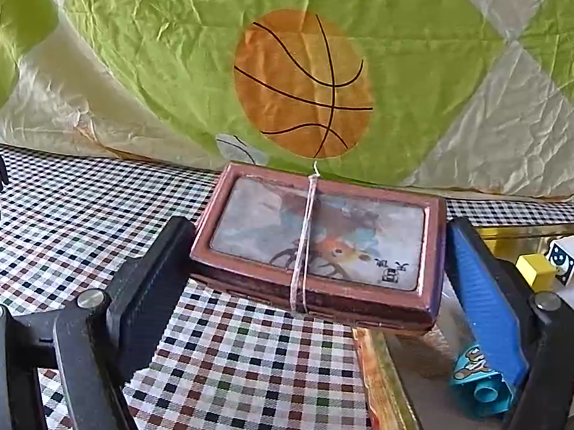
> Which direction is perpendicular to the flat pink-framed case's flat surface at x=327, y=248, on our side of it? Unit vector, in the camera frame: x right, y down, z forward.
(-0.07, -0.50, -0.86)
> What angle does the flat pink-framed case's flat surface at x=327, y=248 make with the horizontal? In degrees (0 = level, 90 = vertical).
33 deg
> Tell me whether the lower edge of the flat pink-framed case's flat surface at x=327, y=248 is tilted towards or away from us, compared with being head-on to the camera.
towards us
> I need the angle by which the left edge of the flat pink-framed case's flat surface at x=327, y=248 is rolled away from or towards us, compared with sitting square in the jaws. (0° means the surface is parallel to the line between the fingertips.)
1 deg away from us
